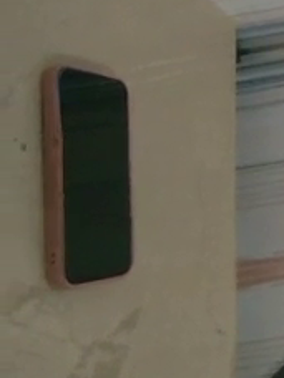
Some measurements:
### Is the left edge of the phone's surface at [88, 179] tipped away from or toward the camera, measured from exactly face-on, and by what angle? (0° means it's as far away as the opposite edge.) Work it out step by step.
Normal (right, down, forward): (0.82, -0.11, -0.56)
Result: toward the camera by 52°

